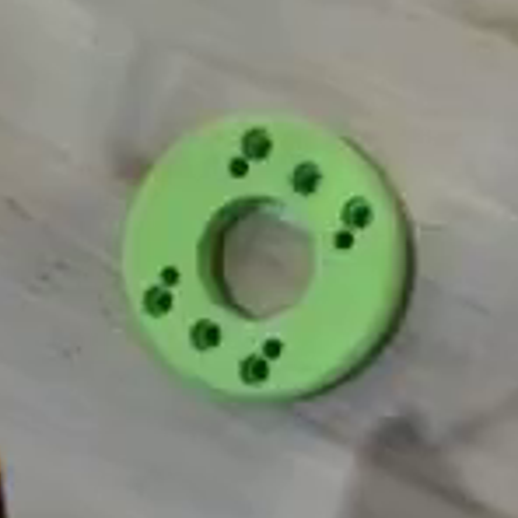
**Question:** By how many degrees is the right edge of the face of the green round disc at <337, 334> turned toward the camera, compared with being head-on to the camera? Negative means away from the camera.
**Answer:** 11

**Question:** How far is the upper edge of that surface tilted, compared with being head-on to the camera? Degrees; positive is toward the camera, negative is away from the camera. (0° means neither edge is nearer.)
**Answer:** -1

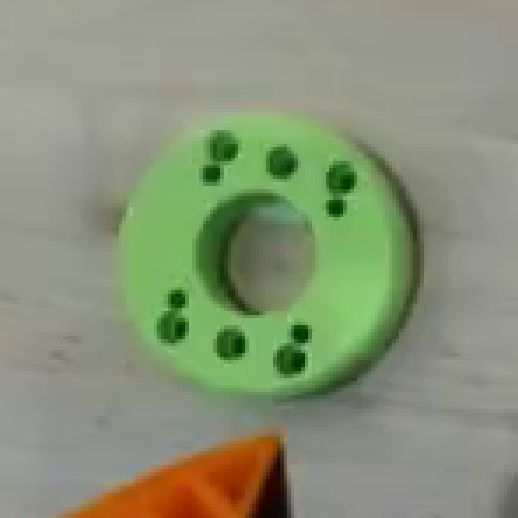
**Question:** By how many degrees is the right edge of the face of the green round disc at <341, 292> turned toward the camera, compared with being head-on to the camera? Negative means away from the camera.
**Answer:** 16

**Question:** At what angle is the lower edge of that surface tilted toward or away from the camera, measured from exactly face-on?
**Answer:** Toward by 7 degrees.

